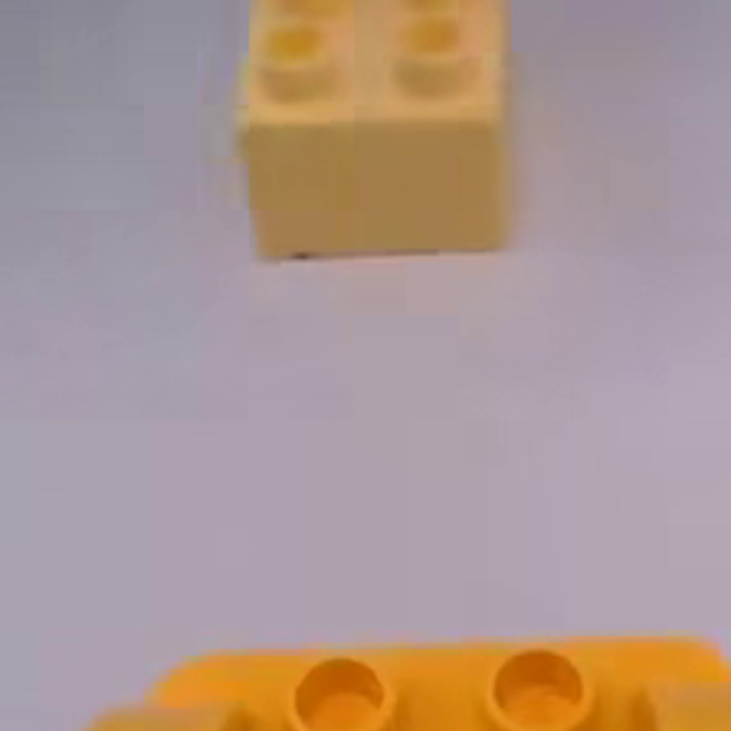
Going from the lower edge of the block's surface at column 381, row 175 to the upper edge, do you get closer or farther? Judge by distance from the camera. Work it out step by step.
Normal (right, down, forward): (-0.05, 0.60, -0.80)
Result: closer
